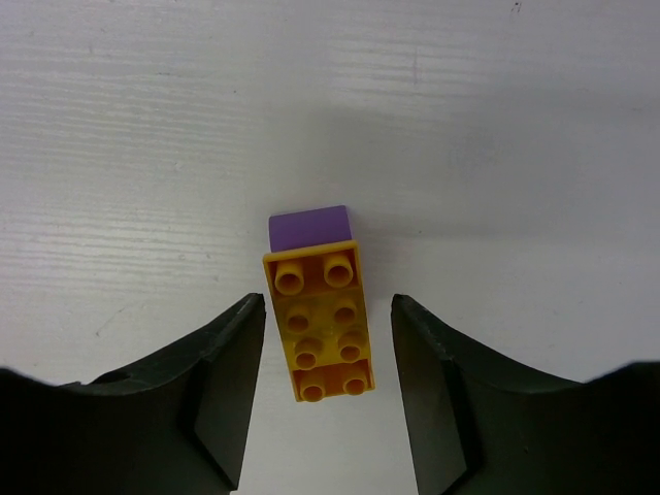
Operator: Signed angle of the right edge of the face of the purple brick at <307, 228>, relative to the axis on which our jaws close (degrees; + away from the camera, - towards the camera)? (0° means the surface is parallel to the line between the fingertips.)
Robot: -6
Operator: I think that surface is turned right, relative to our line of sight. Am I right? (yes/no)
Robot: No
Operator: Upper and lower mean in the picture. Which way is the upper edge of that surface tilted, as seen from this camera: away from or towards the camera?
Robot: Away
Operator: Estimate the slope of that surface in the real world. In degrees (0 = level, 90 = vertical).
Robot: 81°
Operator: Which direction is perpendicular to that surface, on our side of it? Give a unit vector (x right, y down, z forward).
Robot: [-0.12, -0.81, -0.57]
